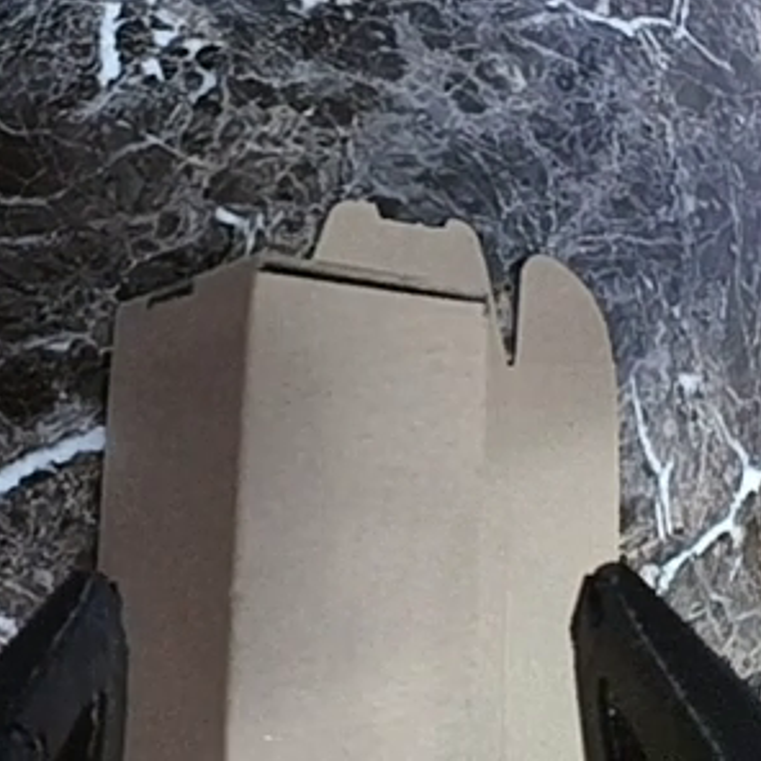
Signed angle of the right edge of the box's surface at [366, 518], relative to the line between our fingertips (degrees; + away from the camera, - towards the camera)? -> 29
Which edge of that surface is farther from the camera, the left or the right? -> Right
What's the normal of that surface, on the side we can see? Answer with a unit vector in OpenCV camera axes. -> [0.51, -0.04, -0.86]
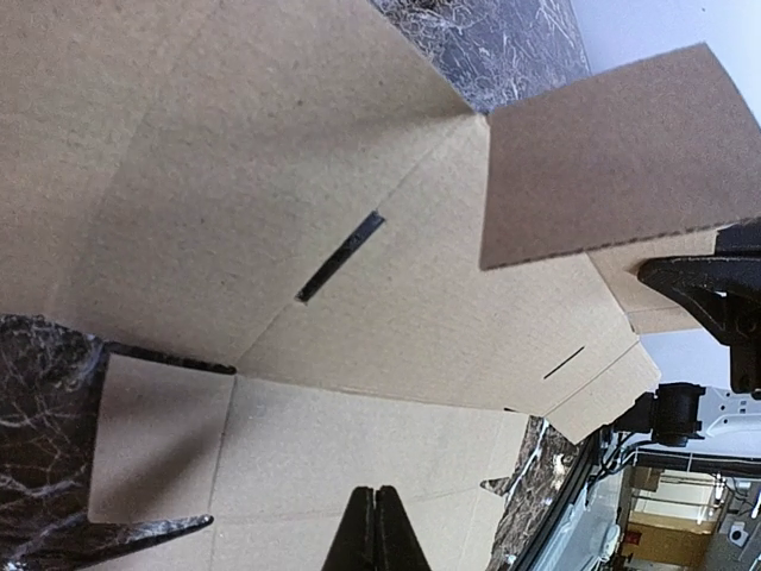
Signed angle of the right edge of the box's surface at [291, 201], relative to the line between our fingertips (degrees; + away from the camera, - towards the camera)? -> 17
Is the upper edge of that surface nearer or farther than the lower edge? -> Nearer
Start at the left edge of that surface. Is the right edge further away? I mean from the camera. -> Yes
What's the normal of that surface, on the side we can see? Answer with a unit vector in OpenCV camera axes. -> [0.32, 0.72, -0.61]
